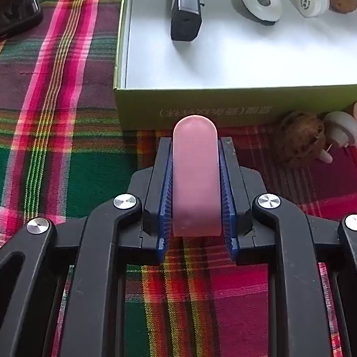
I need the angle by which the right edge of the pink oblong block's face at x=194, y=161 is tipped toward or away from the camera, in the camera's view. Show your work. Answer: Normal (right, down, forward): (-0.10, -0.24, -0.97)
Result: 3° toward
